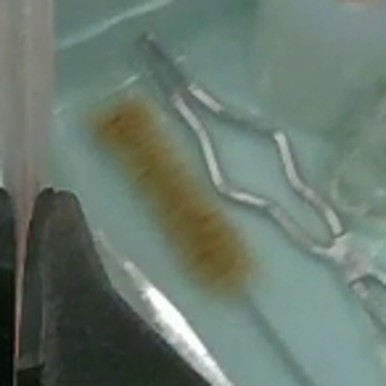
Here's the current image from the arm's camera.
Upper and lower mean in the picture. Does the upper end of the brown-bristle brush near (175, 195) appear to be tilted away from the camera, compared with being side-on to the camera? yes
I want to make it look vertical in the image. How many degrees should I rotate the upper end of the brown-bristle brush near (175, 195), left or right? turn it 35° right
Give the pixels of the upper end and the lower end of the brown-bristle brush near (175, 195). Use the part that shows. (110, 102) and (241, 290)
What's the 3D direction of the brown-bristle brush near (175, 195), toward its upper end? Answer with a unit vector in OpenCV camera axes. (-0.57, -0.81, 0.14)
